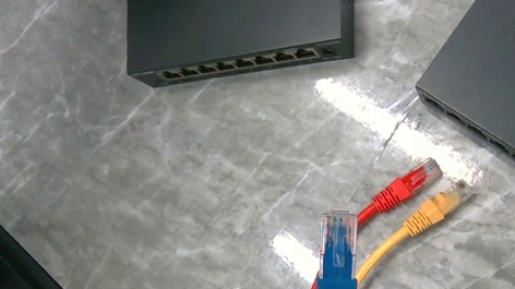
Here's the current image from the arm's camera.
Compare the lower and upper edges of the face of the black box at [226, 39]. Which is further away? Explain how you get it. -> Normal (right, down, forward): x=-0.50, y=-0.22, z=-0.84
Result: The upper edge
